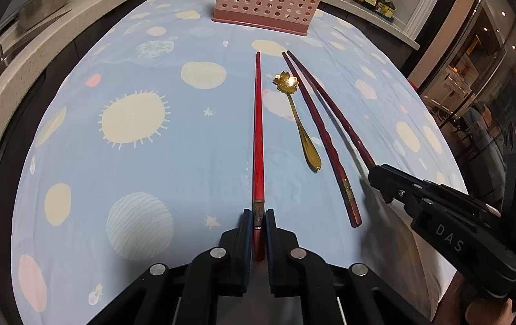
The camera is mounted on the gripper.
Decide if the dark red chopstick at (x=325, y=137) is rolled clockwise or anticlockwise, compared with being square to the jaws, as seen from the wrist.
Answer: anticlockwise
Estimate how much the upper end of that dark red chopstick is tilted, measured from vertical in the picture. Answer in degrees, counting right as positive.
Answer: -23
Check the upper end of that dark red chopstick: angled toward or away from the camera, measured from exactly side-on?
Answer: away
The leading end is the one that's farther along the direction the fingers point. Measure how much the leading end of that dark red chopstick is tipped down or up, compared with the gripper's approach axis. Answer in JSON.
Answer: {"direction": "up", "degrees": 45}
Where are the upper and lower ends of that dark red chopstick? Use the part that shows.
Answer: (x=283, y=52) and (x=357, y=226)
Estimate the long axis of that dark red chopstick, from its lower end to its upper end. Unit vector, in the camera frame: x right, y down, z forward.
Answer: x=-0.17, y=-0.86, z=0.49
